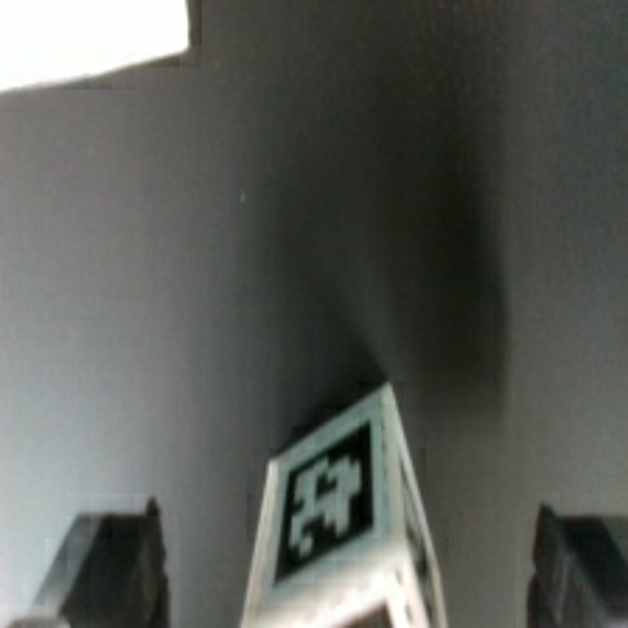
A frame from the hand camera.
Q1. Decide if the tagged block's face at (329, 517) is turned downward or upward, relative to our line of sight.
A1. up

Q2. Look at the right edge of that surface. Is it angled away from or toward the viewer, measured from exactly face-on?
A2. toward

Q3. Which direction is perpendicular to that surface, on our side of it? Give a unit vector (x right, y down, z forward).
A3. x=-0.42, y=-0.85, z=-0.32

